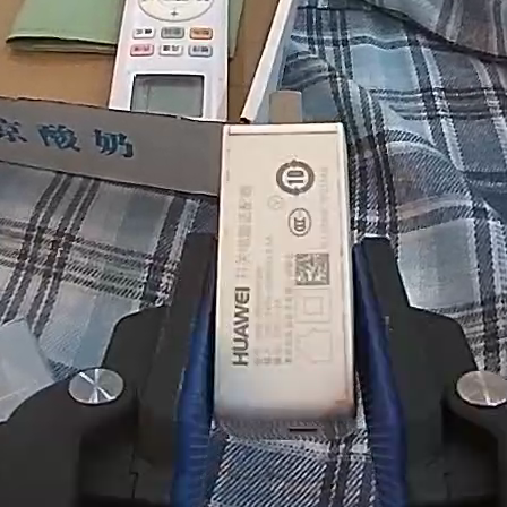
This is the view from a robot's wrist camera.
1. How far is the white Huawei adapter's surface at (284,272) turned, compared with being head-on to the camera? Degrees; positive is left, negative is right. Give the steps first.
Normal (right, down, forward): x=-0.08, y=-0.33, z=-0.94
Result: 2
